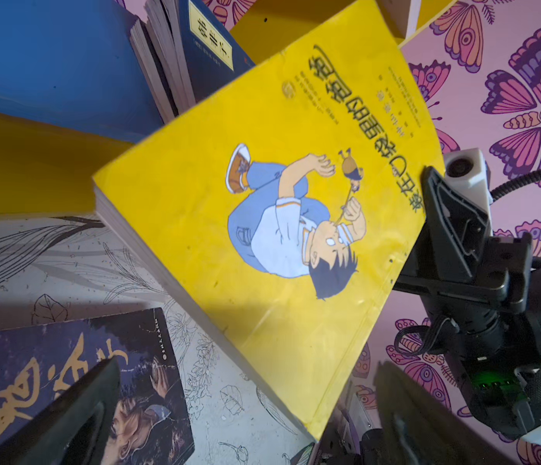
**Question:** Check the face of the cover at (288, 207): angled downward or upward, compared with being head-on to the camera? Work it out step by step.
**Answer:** Normal (right, down, forward): x=0.53, y=-0.09, z=-0.85
Result: Up

